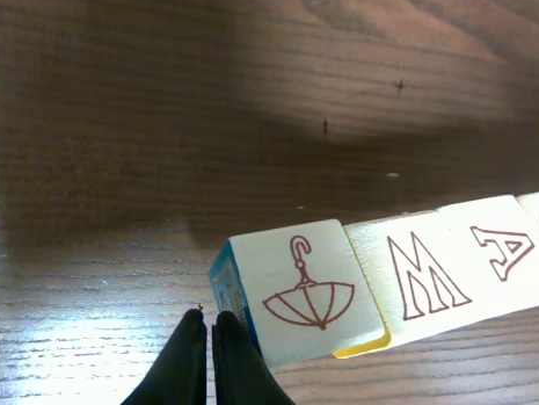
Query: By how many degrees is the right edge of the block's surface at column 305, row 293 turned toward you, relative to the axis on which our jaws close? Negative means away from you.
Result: -10
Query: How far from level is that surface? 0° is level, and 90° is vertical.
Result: 35°
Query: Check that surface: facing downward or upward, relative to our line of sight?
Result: upward
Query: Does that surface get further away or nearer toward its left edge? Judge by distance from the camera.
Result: nearer
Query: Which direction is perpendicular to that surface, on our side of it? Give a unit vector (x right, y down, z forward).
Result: x=0.30, y=-0.47, z=-0.83
